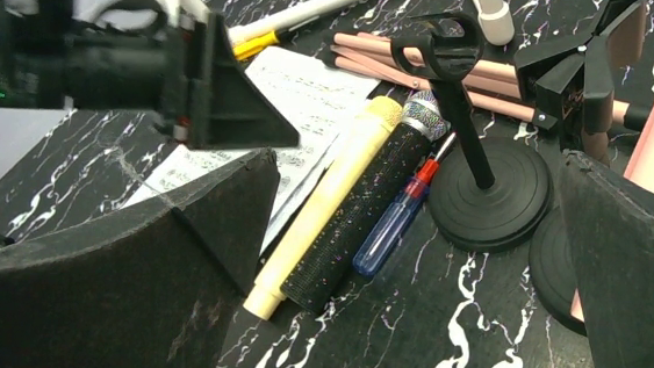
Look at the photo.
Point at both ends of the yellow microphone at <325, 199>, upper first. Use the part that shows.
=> <392, 99> and <250, 312>
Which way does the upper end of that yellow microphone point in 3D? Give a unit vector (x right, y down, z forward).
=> (0.54, -0.82, 0.19)
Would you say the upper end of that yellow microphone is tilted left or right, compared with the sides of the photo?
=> Right.
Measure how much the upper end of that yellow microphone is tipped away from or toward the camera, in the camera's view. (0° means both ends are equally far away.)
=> 10 deg away.
